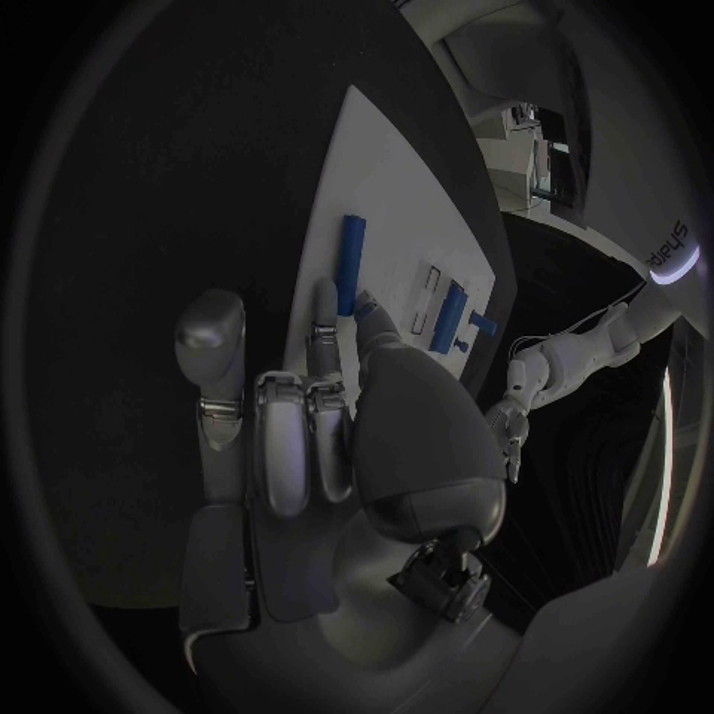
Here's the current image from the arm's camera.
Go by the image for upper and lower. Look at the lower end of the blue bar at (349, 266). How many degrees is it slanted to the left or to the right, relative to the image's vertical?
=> 6° left.
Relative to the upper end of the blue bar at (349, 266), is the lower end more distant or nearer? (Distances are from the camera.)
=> More distant.
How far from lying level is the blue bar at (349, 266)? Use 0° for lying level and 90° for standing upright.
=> 0°.
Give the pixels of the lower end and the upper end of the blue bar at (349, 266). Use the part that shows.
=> (344, 316) and (354, 215)
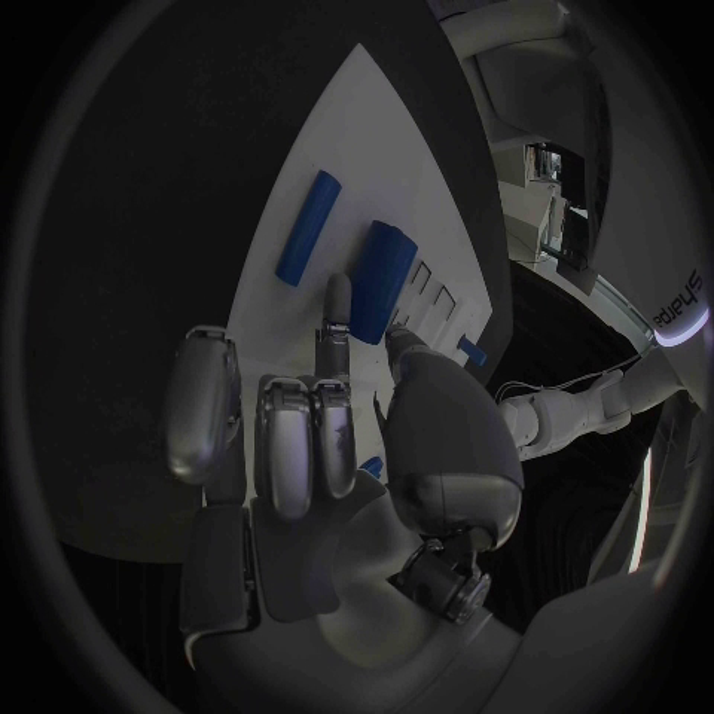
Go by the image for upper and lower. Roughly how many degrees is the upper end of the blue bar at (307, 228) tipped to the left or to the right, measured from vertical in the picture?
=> 23° right.
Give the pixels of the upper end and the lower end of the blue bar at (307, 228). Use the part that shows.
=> (331, 175) and (286, 281)
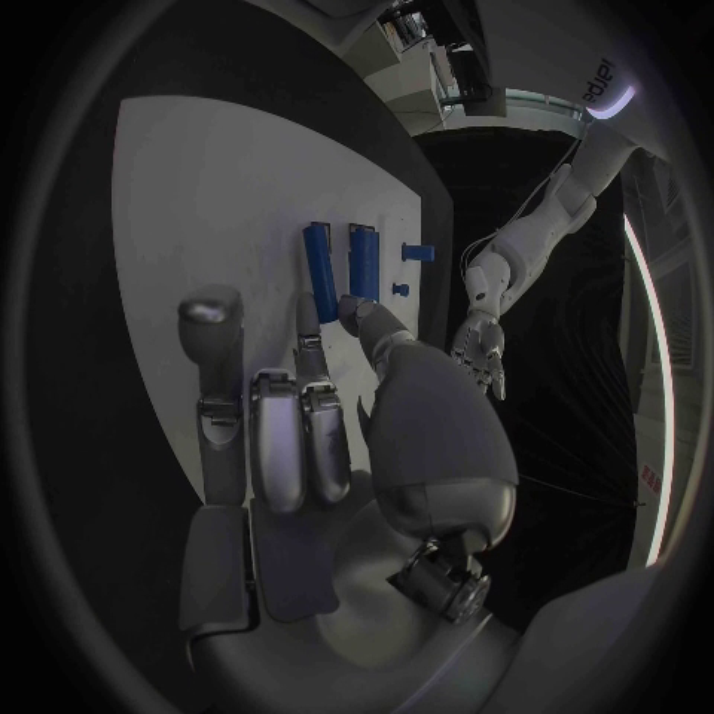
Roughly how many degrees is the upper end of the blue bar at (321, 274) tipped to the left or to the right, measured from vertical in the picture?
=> 9° left.
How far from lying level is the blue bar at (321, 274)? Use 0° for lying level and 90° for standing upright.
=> 6°.
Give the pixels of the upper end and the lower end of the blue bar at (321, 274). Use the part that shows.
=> (314, 224) and (329, 322)
